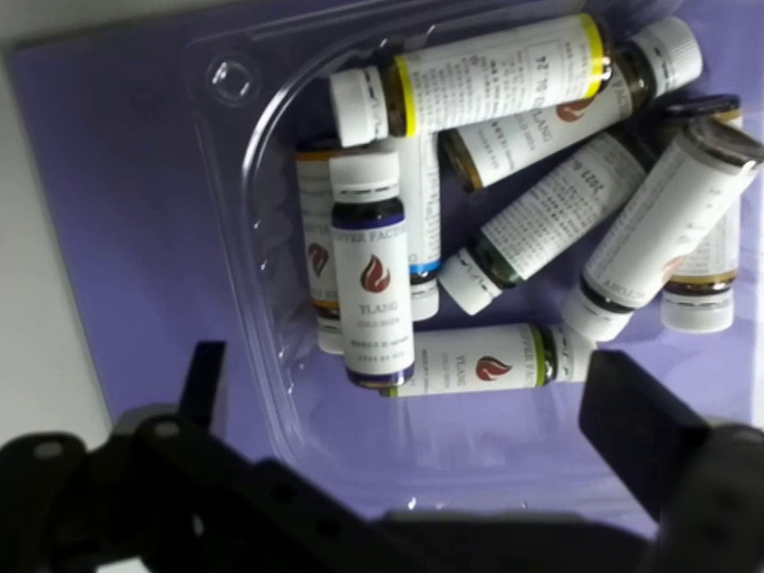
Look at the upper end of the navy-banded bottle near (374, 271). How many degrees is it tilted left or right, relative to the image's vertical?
4 degrees left.
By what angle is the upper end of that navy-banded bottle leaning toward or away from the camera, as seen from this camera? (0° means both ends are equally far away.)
17 degrees toward.
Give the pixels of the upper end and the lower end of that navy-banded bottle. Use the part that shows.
(367, 151) and (381, 389)
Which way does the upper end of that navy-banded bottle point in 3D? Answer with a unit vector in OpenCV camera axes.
[-0.06, -0.95, -0.30]
